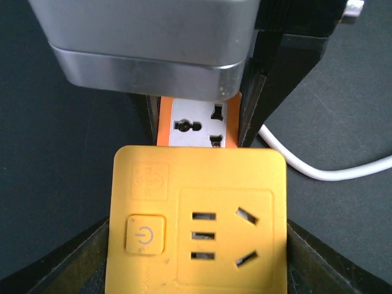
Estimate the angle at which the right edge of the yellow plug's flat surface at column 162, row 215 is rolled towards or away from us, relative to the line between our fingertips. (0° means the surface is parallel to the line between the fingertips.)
Away by 1 degree.

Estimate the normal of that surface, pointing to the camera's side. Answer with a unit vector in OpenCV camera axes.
(0.01, -0.16, -0.99)

